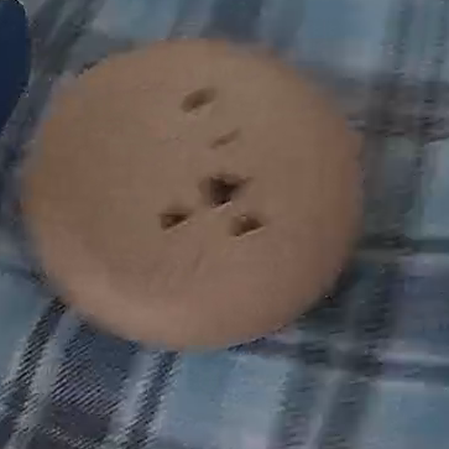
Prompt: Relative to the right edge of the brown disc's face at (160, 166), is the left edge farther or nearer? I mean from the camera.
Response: farther

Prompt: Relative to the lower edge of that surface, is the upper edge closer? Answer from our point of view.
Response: no

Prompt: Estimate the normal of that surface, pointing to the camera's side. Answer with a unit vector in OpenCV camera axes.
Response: (-0.18, -0.30, -0.94)

